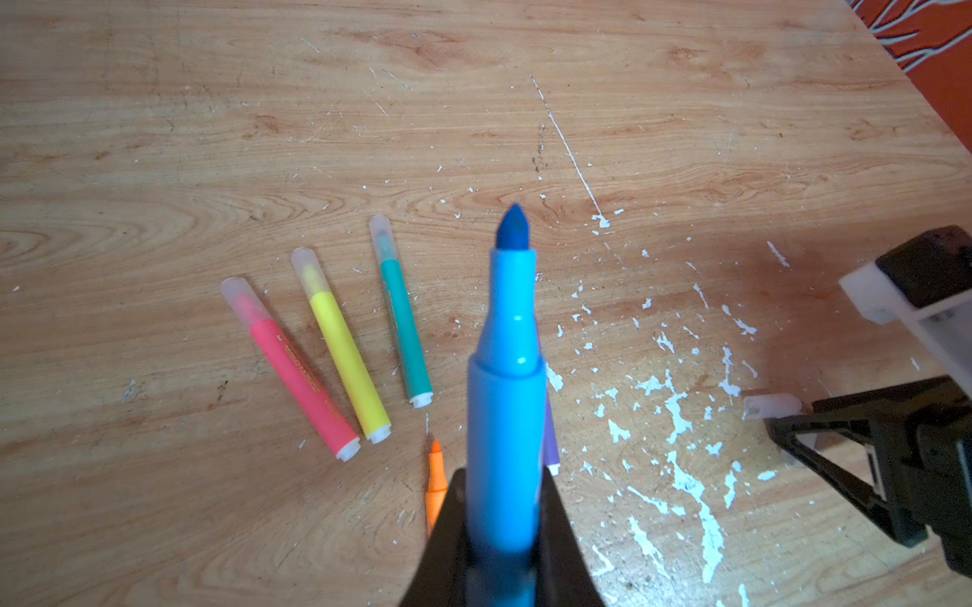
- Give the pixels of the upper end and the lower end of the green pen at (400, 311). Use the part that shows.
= (377, 215) and (424, 406)
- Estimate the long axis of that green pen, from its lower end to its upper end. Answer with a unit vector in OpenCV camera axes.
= x=-0.32, y=-0.89, z=0.31
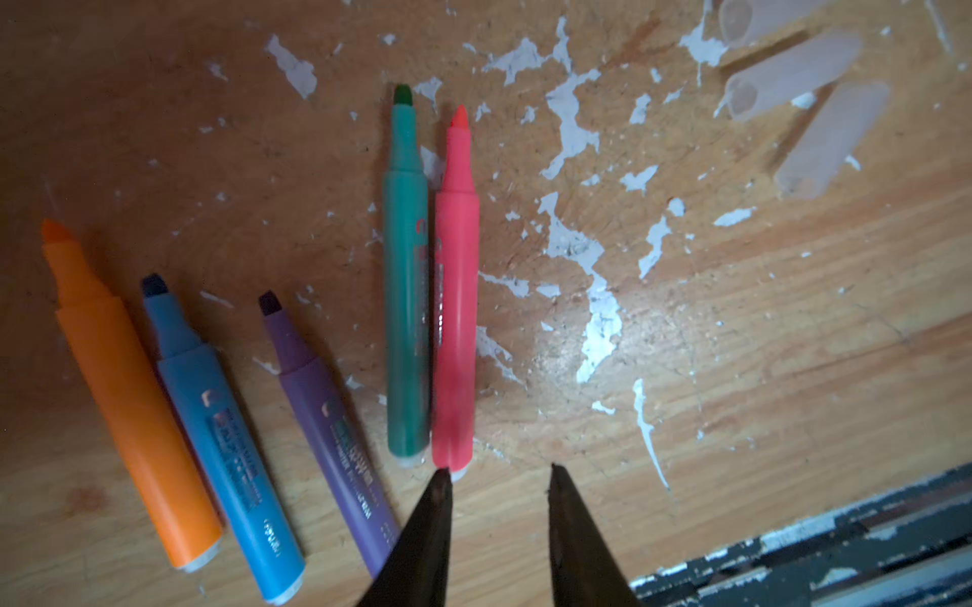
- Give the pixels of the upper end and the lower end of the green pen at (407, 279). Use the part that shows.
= (404, 84) and (410, 466)
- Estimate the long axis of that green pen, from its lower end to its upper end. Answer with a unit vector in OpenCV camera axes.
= x=0.02, y=-0.98, z=-0.20
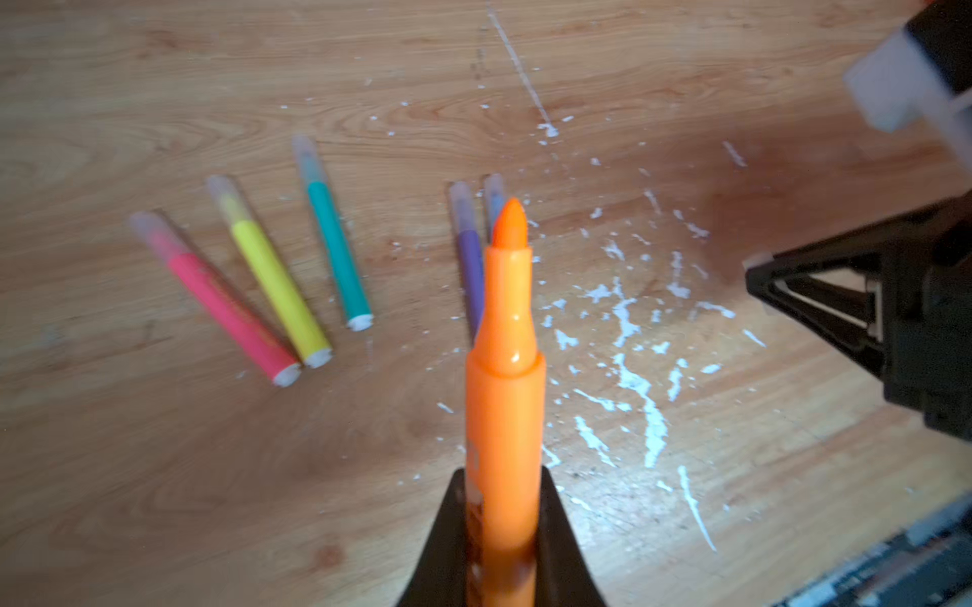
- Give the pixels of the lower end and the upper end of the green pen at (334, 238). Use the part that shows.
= (364, 329) and (300, 135)
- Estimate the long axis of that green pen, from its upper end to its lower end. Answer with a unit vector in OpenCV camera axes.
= x=0.39, y=0.90, z=-0.19
